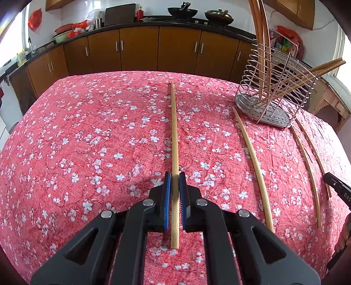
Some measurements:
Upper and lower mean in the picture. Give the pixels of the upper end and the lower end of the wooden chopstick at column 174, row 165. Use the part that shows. column 173, row 81 and column 176, row 248
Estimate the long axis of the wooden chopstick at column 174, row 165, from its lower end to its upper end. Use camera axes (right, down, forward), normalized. [-0.02, -0.78, 0.63]
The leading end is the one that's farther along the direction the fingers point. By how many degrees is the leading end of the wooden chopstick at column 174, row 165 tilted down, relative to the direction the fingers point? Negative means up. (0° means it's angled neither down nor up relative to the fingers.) -36
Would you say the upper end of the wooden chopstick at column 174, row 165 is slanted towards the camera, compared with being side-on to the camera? No.
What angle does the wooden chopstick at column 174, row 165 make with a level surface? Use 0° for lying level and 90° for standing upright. 0°.
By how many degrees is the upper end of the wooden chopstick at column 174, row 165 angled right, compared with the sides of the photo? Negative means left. -1
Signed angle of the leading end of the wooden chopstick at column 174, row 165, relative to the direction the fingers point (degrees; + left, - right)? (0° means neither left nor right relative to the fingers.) 1
